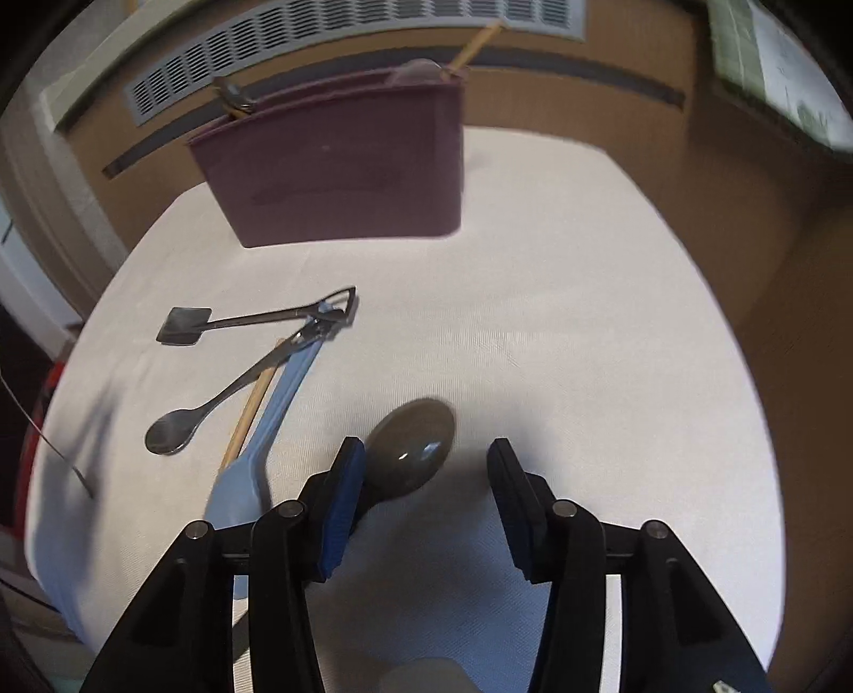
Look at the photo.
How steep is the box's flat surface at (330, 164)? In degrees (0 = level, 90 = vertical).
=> 89°
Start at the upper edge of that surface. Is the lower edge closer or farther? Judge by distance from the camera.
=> Farther
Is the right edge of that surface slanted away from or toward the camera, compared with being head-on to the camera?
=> Toward the camera
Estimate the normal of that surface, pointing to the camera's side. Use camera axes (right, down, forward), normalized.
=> (-0.12, 0.83, -0.54)
